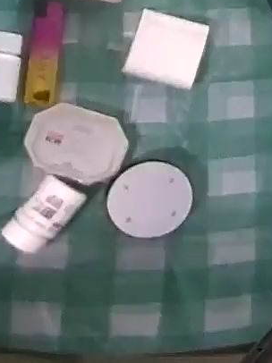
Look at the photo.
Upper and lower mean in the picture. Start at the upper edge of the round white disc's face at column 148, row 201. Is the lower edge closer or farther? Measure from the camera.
Farther
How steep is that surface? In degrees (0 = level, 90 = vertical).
1 degree
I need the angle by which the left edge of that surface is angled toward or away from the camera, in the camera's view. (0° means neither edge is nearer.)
Toward by 10 degrees
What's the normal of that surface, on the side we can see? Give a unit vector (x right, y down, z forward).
[0.15, 0.13, -0.98]
